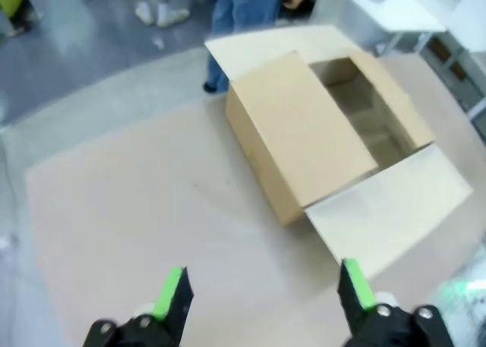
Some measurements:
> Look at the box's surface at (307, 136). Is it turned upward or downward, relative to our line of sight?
up
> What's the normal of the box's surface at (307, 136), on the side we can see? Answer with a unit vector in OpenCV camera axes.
[-0.24, -0.25, -0.94]
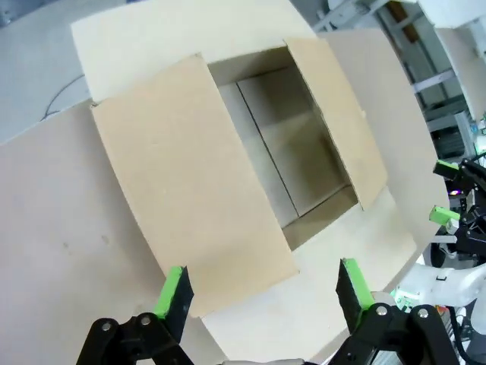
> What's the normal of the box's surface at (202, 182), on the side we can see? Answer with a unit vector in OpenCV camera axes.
[0.04, 0.03, -1.00]
